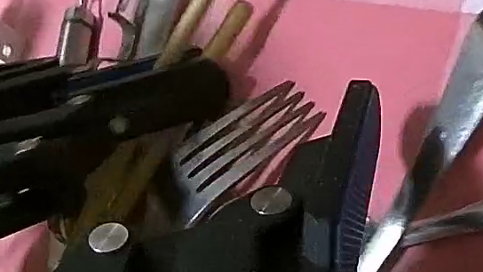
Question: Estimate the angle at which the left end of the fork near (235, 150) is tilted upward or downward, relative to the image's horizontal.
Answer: Down by 38 degrees

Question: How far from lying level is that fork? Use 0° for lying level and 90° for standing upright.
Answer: 4 degrees

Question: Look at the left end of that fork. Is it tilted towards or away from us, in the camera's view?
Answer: Away

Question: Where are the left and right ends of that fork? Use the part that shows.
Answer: (163, 206) and (307, 92)

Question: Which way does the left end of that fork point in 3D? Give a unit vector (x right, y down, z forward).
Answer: (-0.69, 0.55, 0.47)

